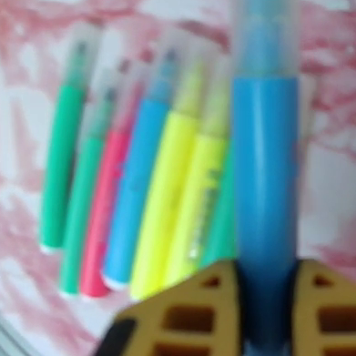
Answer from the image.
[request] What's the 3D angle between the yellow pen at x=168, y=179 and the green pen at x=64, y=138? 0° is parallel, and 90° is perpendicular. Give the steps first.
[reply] Ends: upper x=201, y=55; lower x=142, y=301
Axis, lower to upper (right, down, forward): [0.25, -0.96, -0.14]
Other ends: upper x=91, y=24; lower x=51, y=252
Other axis, lower to upper: [0.16, -0.99, -0.03]
Result: 8 deg.
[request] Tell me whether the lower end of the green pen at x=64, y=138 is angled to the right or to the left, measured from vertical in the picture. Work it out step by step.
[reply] Ends: lower x=51, y=252; upper x=91, y=24
Result: Left.
